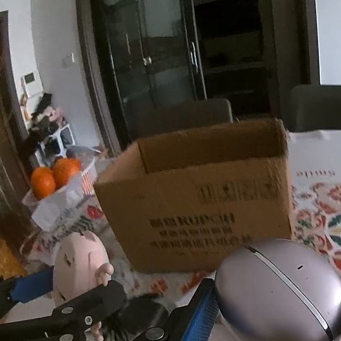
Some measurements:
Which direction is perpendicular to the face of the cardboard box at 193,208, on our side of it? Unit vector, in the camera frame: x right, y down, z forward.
[-0.33, 0.45, -0.83]
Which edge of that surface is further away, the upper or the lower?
The lower edge.
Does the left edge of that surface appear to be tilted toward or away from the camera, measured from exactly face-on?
Away from the camera.
